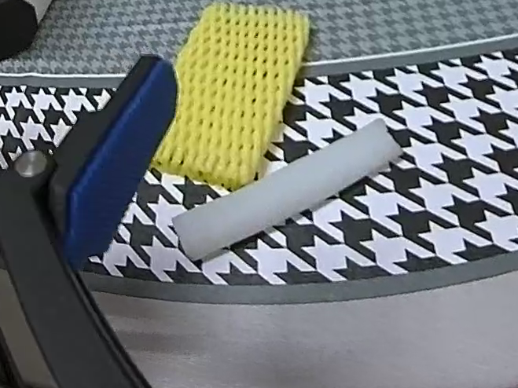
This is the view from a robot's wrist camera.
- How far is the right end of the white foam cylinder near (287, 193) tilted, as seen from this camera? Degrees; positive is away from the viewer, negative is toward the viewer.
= 4
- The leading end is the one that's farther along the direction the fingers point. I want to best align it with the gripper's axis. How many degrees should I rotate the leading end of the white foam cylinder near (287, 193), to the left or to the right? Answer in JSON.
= {"turn": "left", "degrees": 58}
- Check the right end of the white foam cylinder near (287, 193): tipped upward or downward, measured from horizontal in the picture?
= Up.
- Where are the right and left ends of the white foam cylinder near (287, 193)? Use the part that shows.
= (392, 135) and (178, 243)
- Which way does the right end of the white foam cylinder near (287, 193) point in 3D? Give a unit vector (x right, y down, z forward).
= x=0.88, y=-0.47, z=0.02
